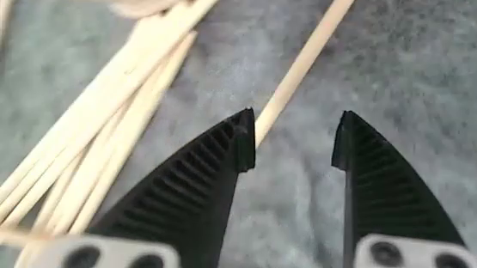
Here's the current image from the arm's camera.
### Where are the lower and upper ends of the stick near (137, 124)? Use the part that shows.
(74, 234) and (190, 30)

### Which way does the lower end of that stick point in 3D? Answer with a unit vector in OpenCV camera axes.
(-0.49, 0.78, 0.39)

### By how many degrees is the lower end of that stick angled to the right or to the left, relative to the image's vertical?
30 deg left

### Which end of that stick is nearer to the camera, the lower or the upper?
upper

